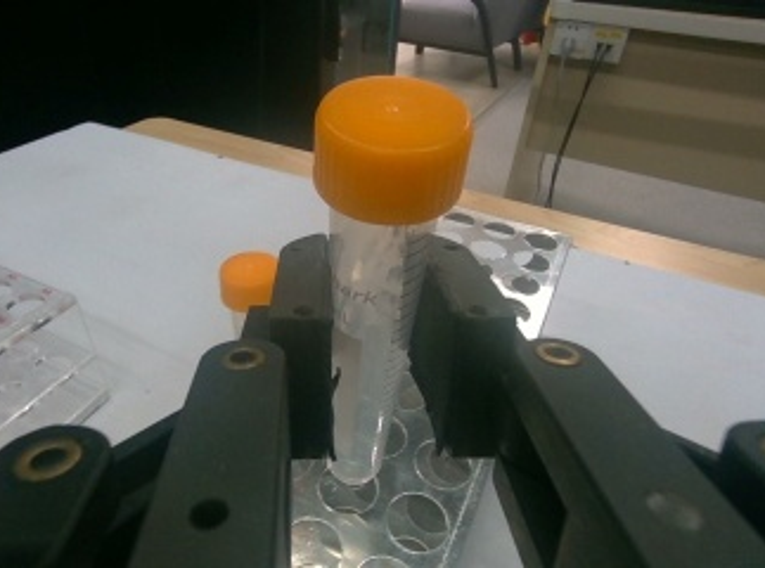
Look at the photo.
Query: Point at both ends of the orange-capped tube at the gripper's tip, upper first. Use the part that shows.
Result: <402, 78> and <353, 484>
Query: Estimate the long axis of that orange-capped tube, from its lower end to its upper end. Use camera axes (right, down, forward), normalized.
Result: [0.09, -0.66, -0.75]
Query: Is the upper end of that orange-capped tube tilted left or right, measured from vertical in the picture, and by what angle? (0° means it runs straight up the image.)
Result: Right by 7 degrees
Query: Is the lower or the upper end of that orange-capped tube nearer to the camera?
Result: The upper end
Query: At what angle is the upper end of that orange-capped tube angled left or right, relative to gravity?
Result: Right by 1 degree
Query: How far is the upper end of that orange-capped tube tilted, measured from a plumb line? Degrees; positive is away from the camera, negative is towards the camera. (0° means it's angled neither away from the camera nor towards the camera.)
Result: -12
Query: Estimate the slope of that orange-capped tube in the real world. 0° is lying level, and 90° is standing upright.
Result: 78 degrees
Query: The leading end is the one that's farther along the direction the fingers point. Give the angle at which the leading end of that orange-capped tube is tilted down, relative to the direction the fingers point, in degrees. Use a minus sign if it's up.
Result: 59
